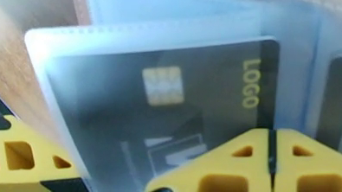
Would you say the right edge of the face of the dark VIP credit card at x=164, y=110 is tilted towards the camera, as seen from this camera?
No
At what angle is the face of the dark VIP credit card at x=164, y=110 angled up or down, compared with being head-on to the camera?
41 degrees down
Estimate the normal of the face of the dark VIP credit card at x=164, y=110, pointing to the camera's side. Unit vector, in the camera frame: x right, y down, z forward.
(0.20, 0.61, -0.77)
